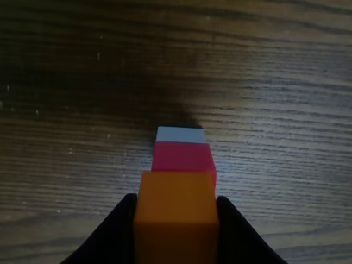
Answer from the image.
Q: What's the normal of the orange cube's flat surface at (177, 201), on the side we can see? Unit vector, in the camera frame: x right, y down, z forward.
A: [-0.02, -0.80, -0.60]
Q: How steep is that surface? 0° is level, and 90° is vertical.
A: 73°
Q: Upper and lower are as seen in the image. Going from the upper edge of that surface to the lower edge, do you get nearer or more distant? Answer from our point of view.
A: Nearer
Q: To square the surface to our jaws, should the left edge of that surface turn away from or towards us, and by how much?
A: Turn it towards us by 3°
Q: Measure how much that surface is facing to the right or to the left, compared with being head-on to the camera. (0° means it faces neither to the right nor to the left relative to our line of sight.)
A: Left by 2°
